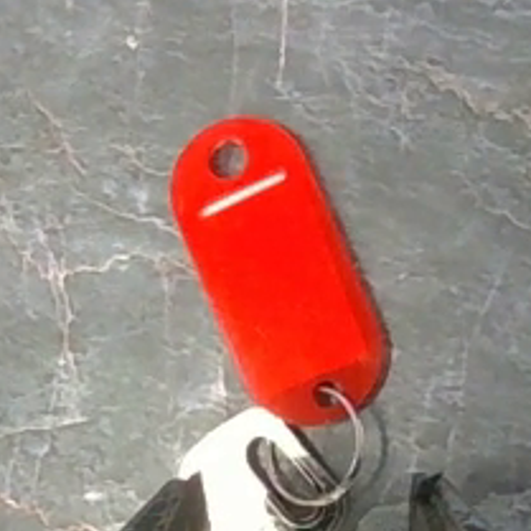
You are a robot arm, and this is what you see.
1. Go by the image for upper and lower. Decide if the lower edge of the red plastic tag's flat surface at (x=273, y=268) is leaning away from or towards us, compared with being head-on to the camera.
towards us
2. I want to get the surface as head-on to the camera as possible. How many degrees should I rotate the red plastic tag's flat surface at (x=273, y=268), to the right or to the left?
turn it 17° to the right
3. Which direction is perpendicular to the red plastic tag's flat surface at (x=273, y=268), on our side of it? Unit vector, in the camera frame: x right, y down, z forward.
x=-0.30, y=-0.17, z=-0.94
